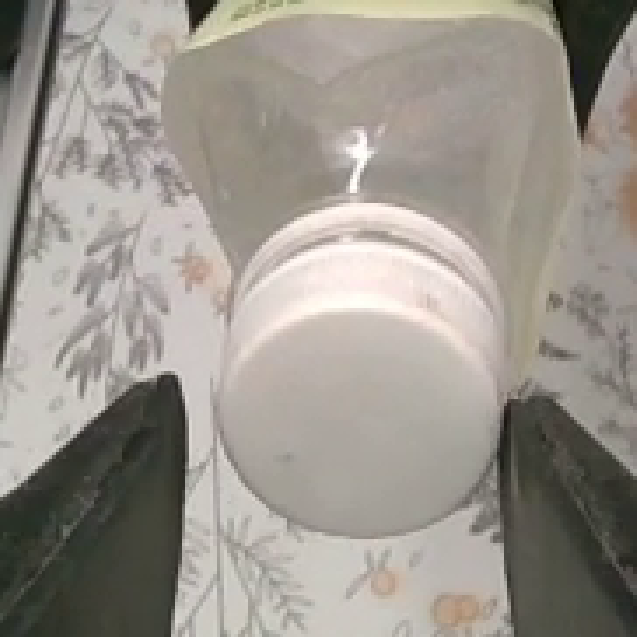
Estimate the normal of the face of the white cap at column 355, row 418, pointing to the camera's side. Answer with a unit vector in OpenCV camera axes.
x=-0.06, y=0.48, z=-0.88
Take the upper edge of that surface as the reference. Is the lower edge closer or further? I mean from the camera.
Further
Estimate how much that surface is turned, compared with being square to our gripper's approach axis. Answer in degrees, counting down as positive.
-24
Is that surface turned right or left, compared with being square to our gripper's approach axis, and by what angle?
2 deg left
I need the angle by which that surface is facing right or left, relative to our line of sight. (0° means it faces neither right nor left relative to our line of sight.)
2 deg left
